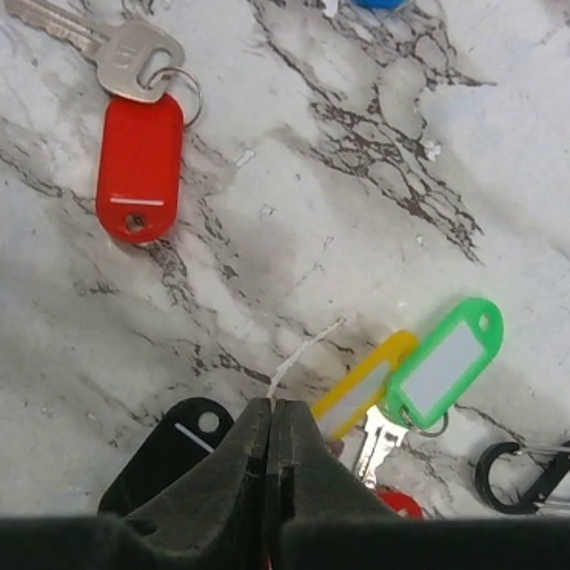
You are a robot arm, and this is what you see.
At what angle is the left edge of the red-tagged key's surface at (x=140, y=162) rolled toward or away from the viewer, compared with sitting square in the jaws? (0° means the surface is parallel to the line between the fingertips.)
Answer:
Toward by 7 deg
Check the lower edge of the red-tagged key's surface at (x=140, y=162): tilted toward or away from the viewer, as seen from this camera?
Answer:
Toward
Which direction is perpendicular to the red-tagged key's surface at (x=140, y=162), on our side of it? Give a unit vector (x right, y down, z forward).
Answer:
[0.11, -0.32, -0.94]
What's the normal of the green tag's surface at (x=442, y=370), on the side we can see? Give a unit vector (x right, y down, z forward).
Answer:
[0.41, -0.05, -0.91]
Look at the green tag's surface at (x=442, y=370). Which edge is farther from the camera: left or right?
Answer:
Right
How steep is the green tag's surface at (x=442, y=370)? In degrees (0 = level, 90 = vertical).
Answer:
16 deg
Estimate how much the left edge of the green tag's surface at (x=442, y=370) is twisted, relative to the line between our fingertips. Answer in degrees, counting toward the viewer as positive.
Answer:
25
